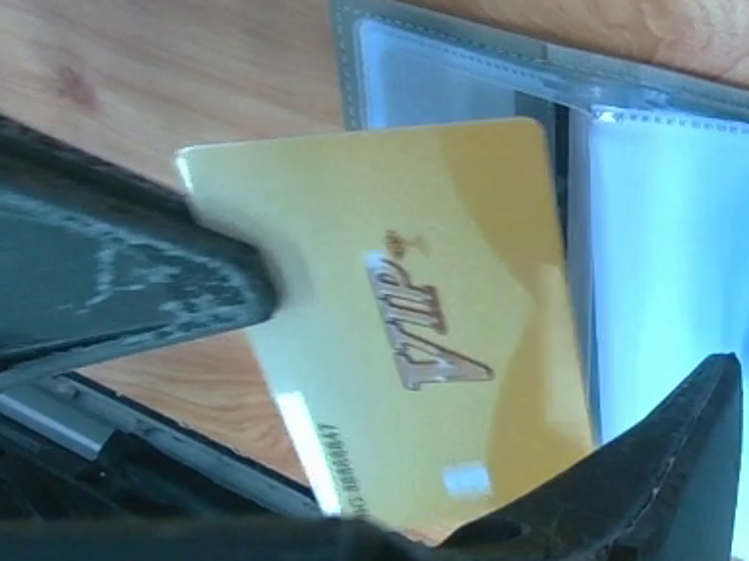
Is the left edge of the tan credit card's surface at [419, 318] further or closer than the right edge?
Further.
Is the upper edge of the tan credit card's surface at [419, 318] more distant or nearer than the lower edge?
Nearer.
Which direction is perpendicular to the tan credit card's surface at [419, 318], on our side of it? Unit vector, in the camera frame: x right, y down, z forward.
x=-0.19, y=0.44, z=-0.88
